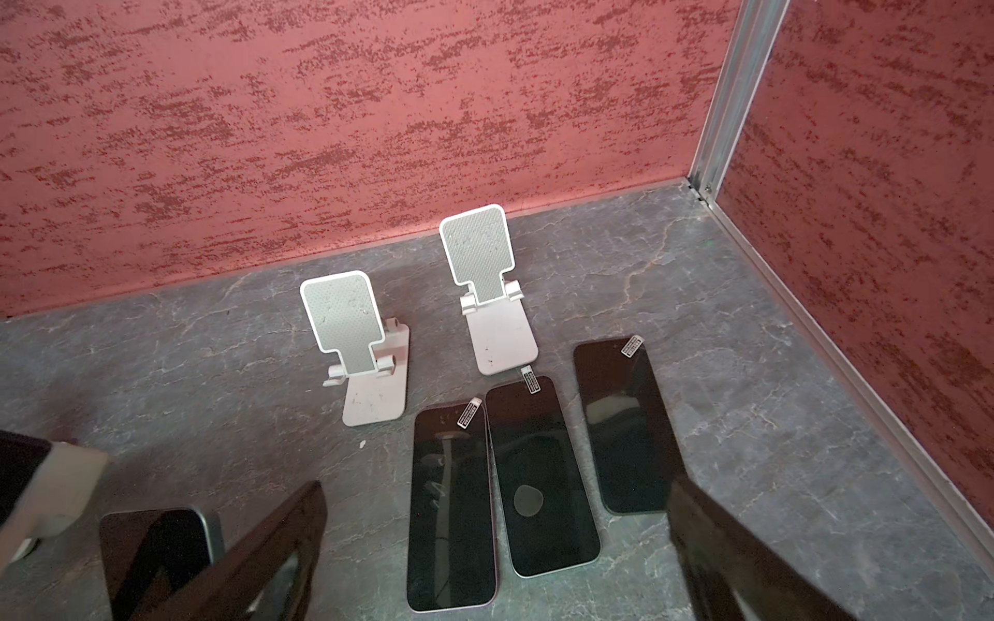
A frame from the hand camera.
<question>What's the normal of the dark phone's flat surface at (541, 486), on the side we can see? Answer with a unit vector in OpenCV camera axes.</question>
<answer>x=-0.13, y=-0.59, z=-0.79</answer>
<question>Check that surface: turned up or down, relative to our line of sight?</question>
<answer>up</answer>
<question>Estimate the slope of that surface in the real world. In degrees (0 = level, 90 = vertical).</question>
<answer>1 degree</answer>
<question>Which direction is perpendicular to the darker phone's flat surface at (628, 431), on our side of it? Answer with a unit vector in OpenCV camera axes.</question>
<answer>x=-0.17, y=-0.59, z=-0.79</answer>
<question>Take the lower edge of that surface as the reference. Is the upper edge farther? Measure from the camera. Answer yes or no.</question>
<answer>yes</answer>
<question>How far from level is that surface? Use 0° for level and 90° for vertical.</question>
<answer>3 degrees</answer>
